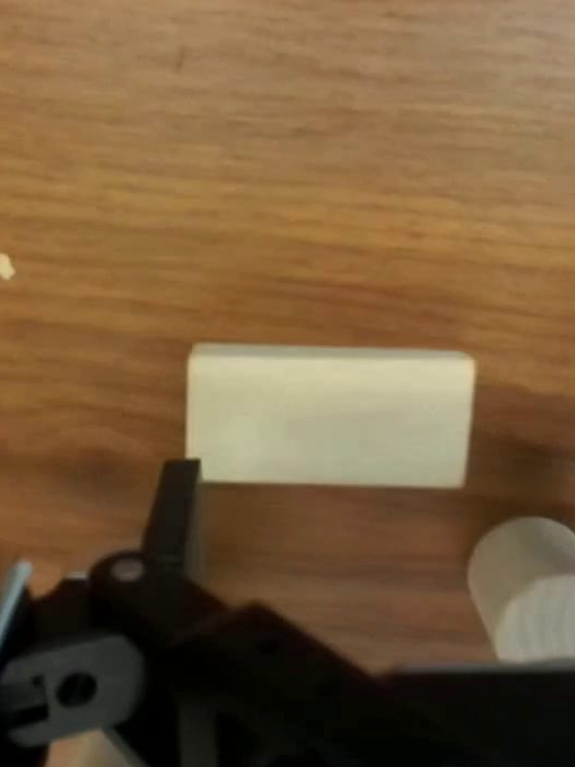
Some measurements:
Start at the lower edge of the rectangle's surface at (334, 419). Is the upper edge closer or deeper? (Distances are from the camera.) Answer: Closer.
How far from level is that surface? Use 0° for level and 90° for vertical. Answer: 1°.
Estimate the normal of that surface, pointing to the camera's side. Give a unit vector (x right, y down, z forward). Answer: (-0.03, 0.23, -0.97)
